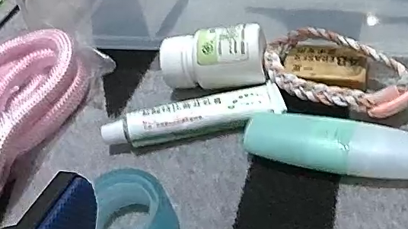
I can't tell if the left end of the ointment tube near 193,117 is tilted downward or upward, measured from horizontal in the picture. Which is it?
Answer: down
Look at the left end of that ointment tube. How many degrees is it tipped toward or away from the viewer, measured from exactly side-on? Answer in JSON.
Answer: {"direction": "away", "degrees": 2}
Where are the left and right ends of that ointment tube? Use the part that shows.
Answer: 102,138 and 283,95
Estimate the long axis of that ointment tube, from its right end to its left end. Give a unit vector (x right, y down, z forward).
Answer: x=-0.97, y=0.24, z=0.01
